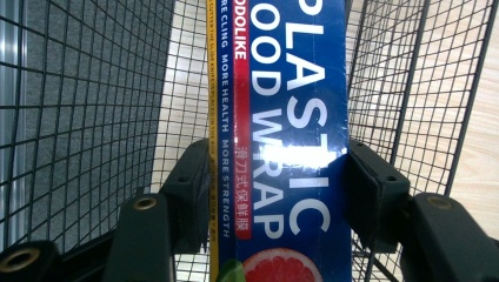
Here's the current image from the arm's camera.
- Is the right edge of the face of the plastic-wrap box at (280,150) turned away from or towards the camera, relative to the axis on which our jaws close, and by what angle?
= Away by 9°.
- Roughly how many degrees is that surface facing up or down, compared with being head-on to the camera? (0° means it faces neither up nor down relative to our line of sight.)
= 0°.
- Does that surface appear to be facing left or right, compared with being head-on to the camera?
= Right.
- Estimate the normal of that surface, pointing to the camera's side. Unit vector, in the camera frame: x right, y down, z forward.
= [0.16, -0.03, -0.99]
